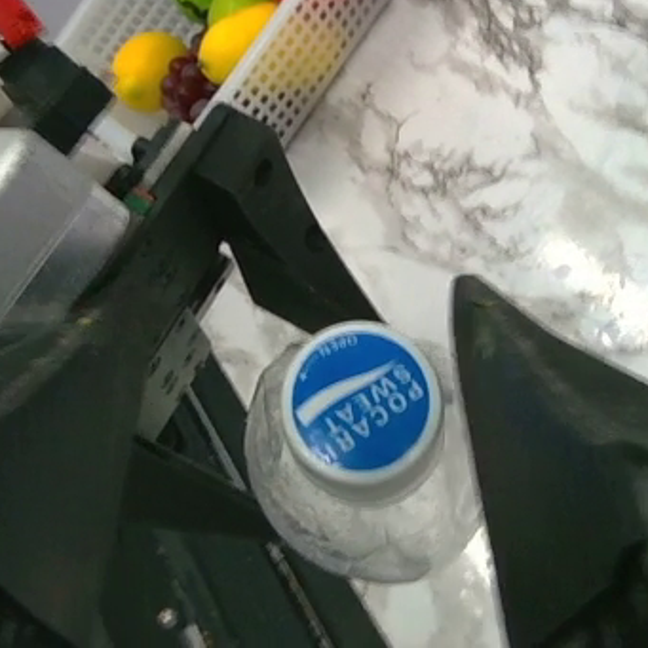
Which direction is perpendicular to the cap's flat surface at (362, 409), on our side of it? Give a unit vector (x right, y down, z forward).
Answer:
(-0.11, -0.24, -0.97)
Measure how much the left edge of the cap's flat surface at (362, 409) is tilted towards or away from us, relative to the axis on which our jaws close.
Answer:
Away by 5 deg.
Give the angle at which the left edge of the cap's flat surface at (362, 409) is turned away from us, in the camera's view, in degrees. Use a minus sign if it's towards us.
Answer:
3
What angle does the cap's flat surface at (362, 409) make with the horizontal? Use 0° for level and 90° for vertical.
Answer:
28 deg.
